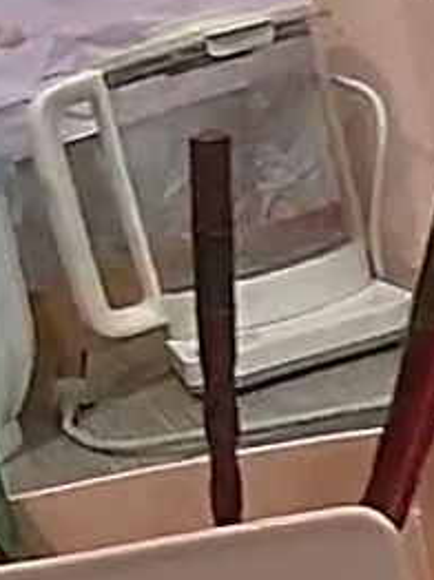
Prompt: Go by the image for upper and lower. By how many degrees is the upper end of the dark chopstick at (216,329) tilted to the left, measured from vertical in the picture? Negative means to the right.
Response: 3

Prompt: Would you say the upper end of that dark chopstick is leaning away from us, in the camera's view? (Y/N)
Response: N

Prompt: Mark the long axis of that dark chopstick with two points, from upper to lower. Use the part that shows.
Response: (209,134) and (228,526)

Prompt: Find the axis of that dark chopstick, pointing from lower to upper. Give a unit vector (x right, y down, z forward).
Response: [-0.07, -0.95, -0.32]

